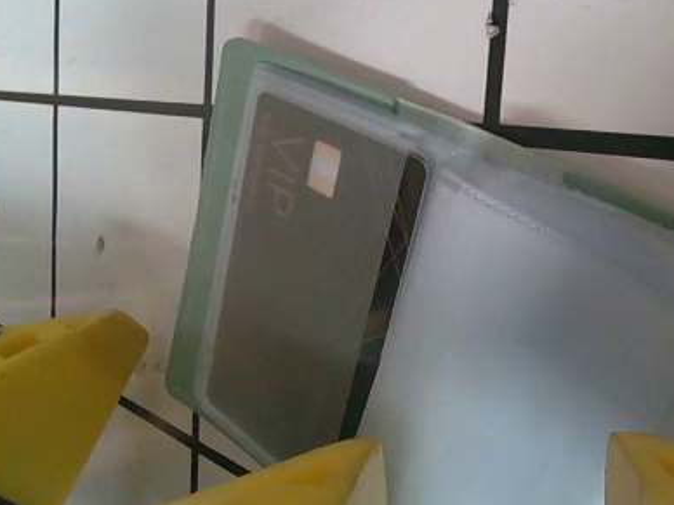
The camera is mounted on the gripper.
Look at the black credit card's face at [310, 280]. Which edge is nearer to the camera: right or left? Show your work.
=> Normal (right, down, forward): [-0.76, 0.07, -0.64]
Result: Right
